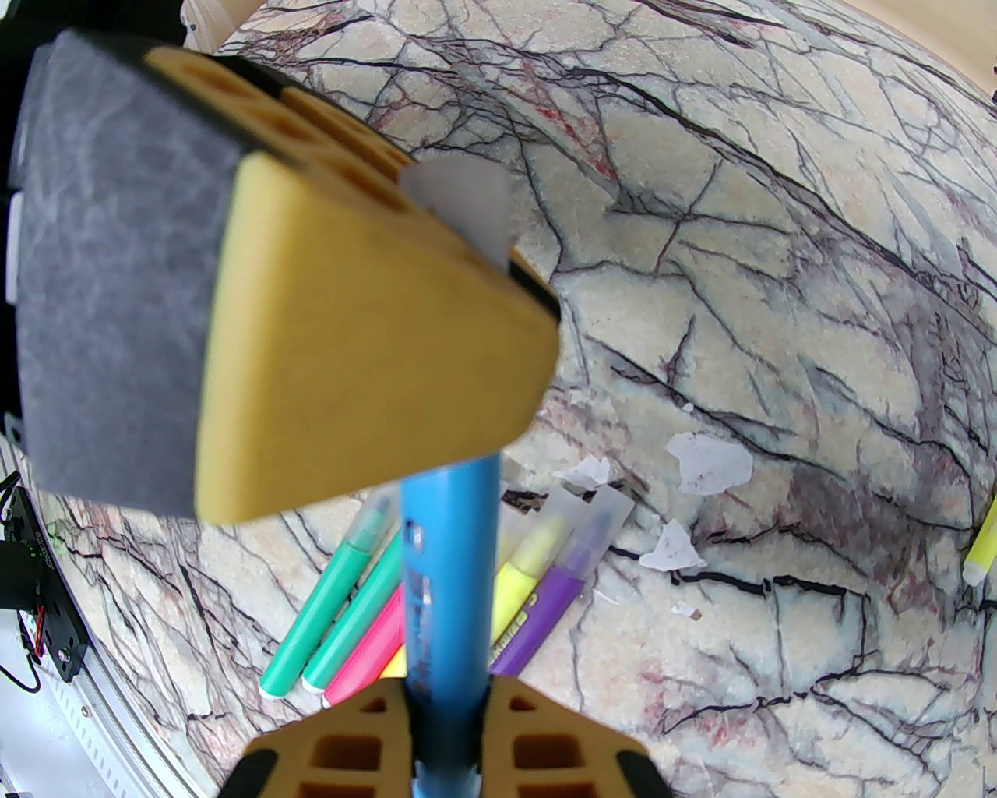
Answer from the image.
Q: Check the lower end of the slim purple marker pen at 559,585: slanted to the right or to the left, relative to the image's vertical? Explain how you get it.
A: Ends: lower 495,674; upper 619,492
Result: Left
